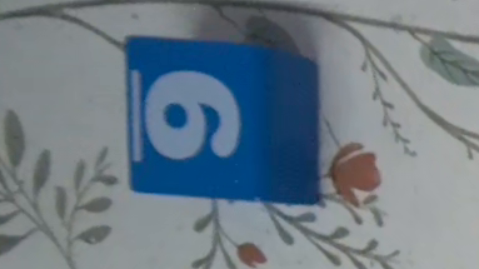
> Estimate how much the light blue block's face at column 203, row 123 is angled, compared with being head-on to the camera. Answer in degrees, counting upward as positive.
5
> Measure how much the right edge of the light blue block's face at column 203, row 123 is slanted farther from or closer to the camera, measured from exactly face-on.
closer by 44°
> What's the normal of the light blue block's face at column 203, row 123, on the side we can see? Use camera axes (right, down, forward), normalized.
(-0.67, -0.06, -0.74)
